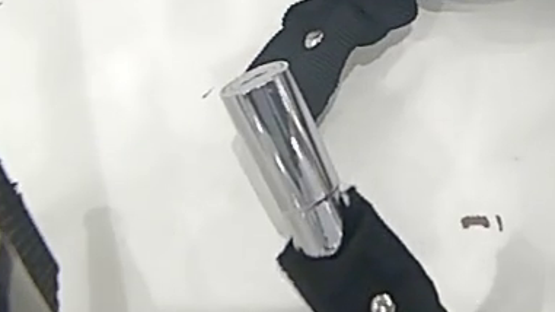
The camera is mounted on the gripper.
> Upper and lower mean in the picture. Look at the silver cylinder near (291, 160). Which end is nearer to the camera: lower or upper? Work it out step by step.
Ends: lower (332, 254); upper (251, 69)
Axis, upper to lower (right, down, forward): (0.39, 0.88, 0.28)
Result: upper
